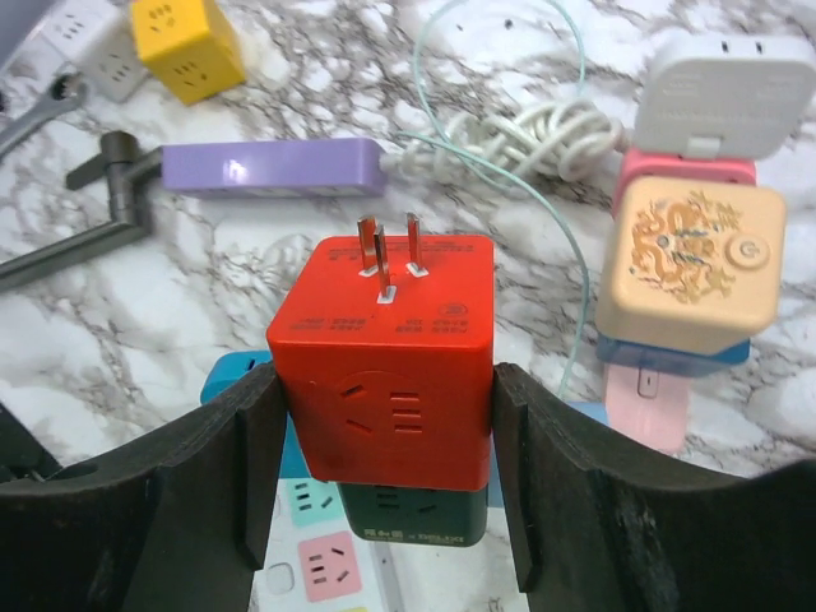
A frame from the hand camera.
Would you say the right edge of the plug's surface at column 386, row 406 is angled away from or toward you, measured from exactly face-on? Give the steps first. Normal (right, down, forward): (-0.13, 0.56, -0.82)
Result: toward me
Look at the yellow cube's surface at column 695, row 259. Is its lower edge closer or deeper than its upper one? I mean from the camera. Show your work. Normal (right, down, forward): (-0.25, -0.24, -0.94)
Result: closer
